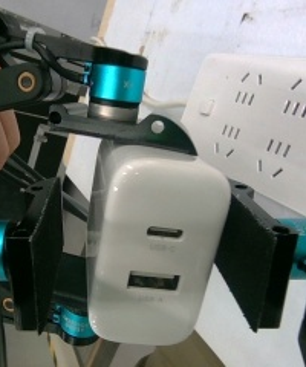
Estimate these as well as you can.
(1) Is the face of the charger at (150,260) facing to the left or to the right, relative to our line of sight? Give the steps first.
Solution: Normal (right, down, forward): (0.16, 0.32, -0.93)
Result: right
